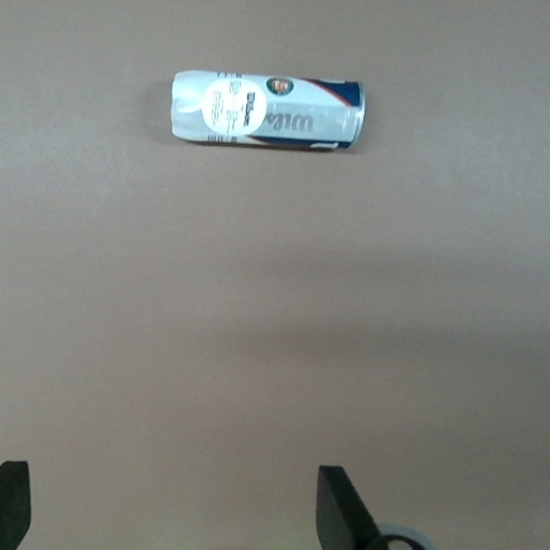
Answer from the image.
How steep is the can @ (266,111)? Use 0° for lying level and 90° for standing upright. 0°
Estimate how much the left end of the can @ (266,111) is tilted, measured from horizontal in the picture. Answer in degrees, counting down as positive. -4
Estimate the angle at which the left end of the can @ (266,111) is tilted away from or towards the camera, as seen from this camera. 6° towards
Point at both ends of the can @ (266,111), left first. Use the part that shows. (171,104) and (363,119)
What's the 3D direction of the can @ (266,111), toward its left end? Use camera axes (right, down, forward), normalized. [-0.99, -0.08, -0.14]
